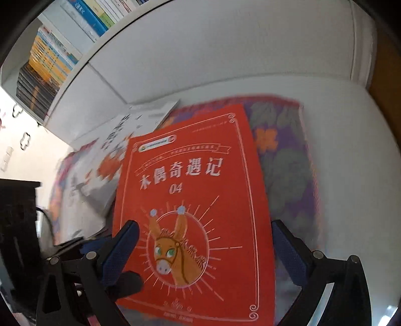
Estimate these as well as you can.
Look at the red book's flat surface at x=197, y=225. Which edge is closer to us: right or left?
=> the right edge
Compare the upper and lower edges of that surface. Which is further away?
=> the upper edge
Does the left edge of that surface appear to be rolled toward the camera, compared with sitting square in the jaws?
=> no
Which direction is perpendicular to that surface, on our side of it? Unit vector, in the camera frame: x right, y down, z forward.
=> [-0.38, -0.49, -0.79]
